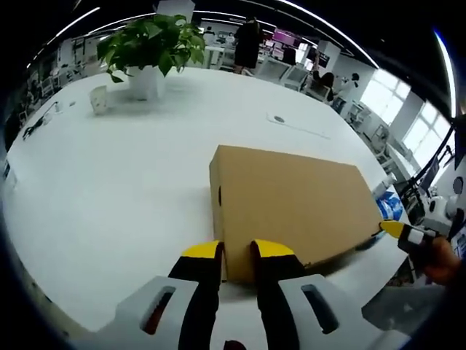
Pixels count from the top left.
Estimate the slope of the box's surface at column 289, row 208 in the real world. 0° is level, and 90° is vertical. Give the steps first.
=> Normal (right, down, forward): [0.21, -0.57, -0.79]
Up: [0.21, -0.63, -0.75]
Result: 4°
